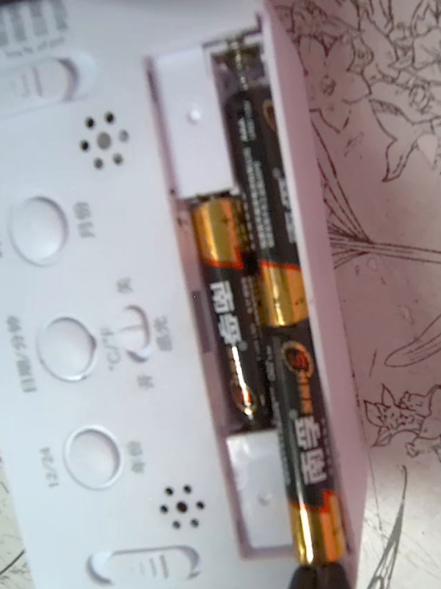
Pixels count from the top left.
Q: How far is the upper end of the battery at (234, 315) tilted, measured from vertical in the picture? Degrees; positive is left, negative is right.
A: 10
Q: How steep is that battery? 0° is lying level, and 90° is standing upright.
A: 0°
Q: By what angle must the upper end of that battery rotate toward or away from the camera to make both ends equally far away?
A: Turn it 6° away from the camera
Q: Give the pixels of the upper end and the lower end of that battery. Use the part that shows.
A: (213, 197) and (254, 429)
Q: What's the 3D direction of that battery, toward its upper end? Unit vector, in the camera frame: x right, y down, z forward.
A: [-0.18, -0.98, -0.05]
